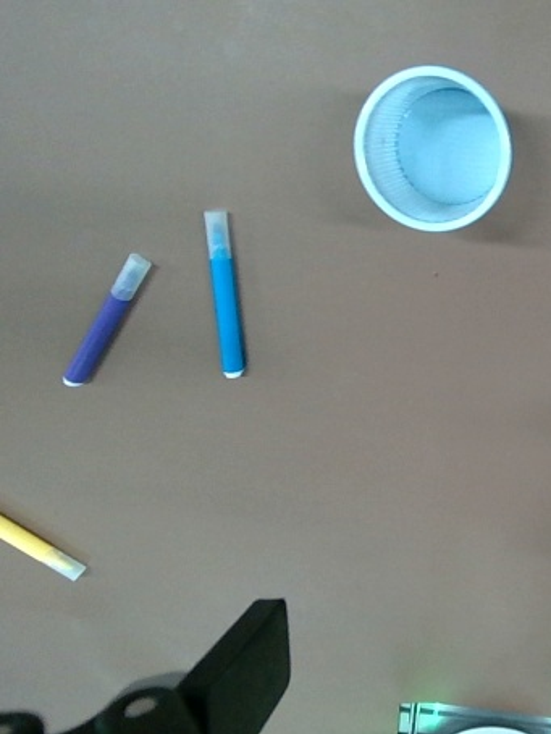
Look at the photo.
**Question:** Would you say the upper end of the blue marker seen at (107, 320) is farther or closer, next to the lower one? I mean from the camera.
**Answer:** closer

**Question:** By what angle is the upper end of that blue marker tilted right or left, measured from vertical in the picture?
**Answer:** 29 degrees right

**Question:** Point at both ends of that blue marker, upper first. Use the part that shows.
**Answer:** (142, 256) and (71, 386)

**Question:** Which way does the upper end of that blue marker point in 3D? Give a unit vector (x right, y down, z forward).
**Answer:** x=0.47, y=-0.73, z=-0.49

